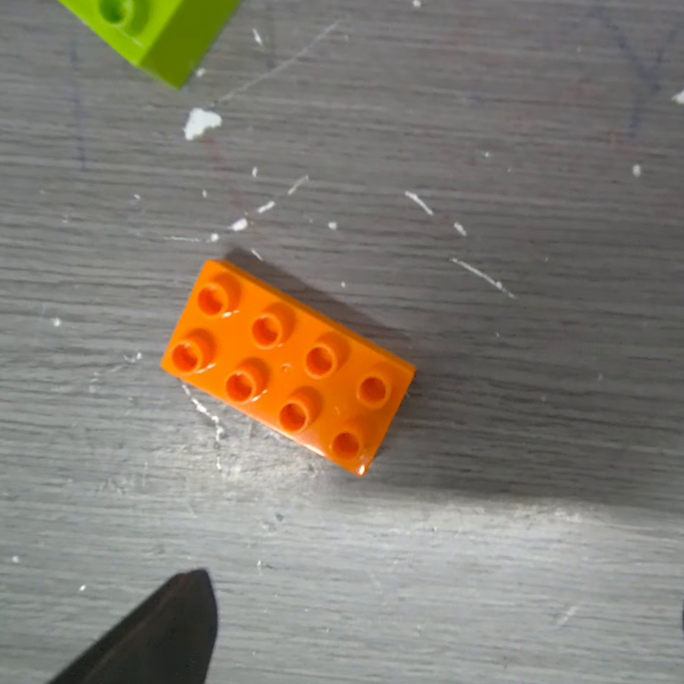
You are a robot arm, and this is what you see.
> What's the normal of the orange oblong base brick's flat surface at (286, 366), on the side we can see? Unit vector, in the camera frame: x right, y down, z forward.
[-0.24, 0.08, -0.97]
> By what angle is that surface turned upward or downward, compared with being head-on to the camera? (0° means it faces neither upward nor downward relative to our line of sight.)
down by 8 degrees
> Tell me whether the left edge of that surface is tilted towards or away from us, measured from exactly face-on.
away
